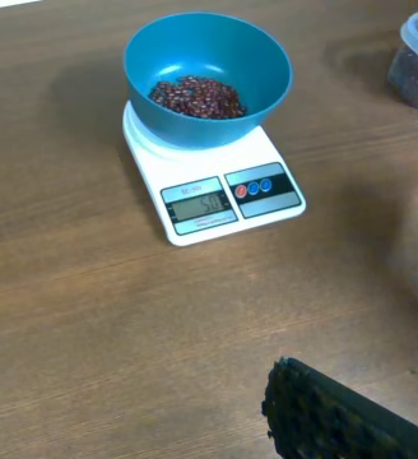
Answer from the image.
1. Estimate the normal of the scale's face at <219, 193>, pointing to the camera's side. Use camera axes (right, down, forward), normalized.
(0.27, -0.42, -0.87)
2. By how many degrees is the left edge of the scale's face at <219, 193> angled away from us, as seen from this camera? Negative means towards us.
-19
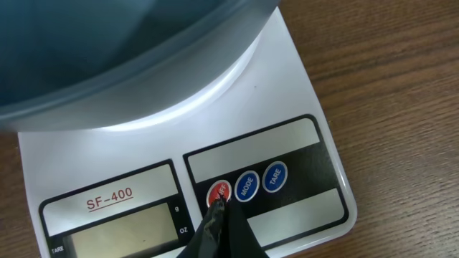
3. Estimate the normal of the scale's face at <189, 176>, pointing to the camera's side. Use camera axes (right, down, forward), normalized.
(-0.01, -0.12, -0.99)
